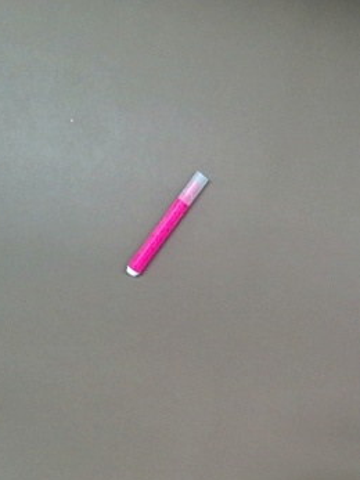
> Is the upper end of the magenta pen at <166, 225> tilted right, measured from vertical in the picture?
Yep.
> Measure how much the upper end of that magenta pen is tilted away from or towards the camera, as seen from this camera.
1 deg away from the camera.
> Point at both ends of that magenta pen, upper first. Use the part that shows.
<202, 174> and <130, 275>
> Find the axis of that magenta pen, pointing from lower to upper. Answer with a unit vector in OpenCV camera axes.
[0.59, -0.81, 0.01]
